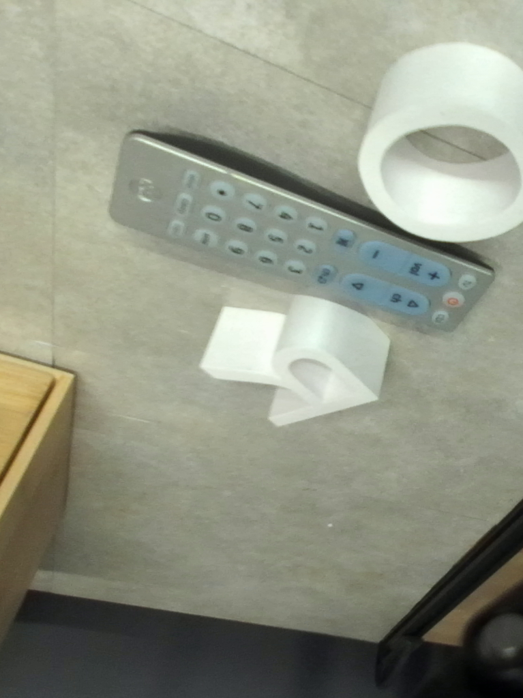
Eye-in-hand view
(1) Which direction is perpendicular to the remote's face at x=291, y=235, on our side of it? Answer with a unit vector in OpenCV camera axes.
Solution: [-0.17, 0.76, -0.62]
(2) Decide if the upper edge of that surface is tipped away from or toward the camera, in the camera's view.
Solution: toward
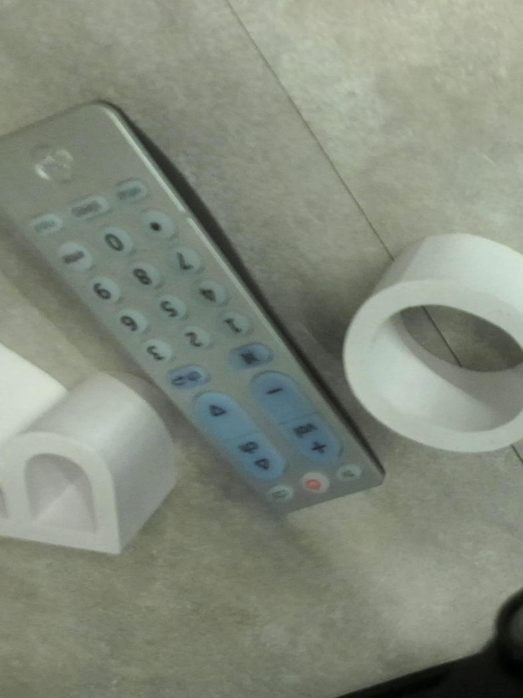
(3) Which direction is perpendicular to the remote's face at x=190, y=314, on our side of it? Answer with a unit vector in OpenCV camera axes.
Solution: [-0.31, 0.53, -0.79]
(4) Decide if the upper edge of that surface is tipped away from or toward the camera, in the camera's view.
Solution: toward
